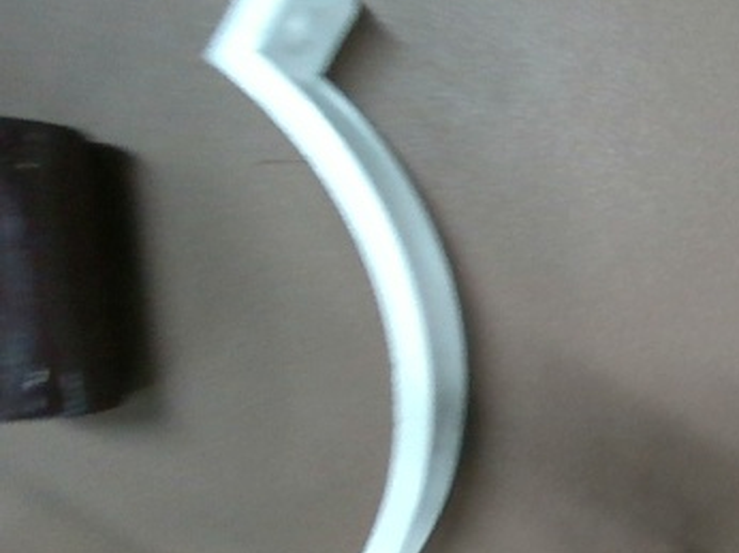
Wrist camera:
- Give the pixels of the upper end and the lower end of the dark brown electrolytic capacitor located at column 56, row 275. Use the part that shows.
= column 49, row 124 and column 62, row 419
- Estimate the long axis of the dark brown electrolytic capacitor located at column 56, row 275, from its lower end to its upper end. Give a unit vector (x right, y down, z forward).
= x=0.05, y=-1.00, z=0.01
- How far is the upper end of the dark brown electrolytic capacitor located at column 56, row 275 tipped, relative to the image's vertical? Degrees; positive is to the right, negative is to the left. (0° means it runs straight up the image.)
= -3
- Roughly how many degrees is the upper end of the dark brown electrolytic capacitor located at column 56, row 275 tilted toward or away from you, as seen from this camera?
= 1 degree toward
